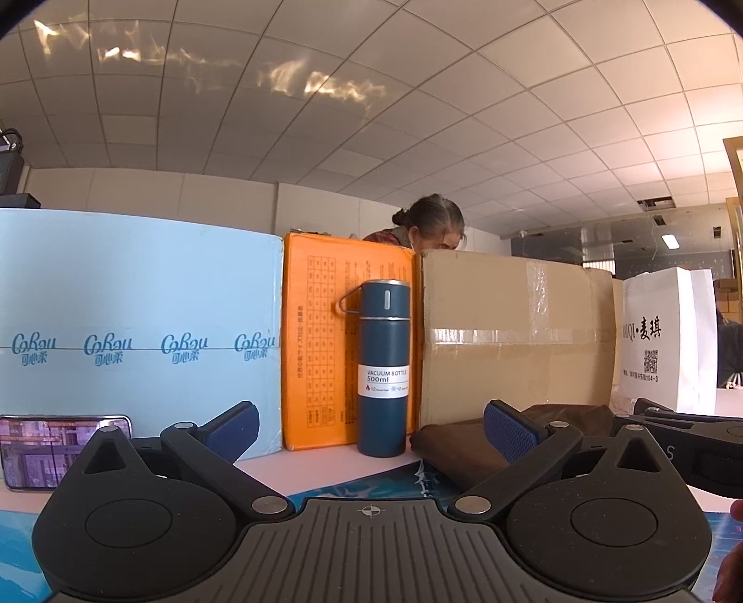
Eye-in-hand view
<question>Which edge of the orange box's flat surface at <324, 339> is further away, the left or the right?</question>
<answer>Right</answer>
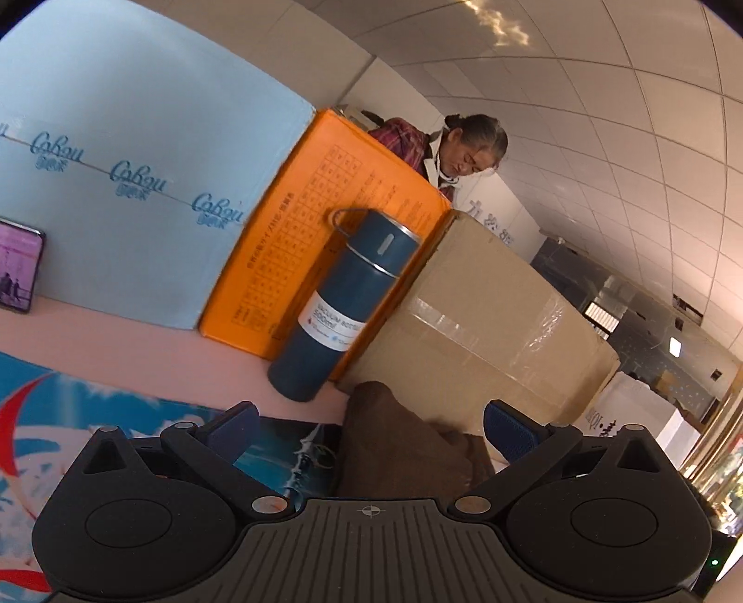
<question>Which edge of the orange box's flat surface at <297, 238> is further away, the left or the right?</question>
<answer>Right</answer>
